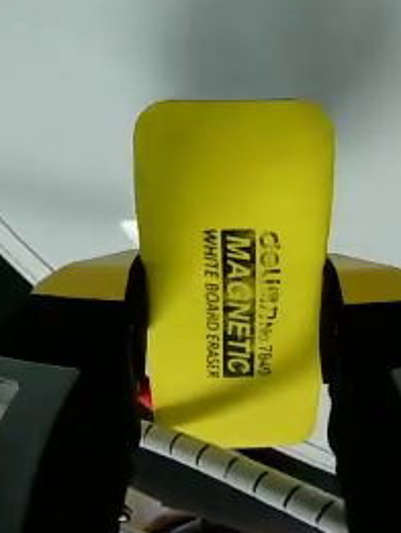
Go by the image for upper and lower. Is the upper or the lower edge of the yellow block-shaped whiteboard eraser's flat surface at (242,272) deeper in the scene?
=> Lower
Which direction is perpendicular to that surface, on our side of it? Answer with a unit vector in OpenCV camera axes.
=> [-0.07, 0.39, -0.92]
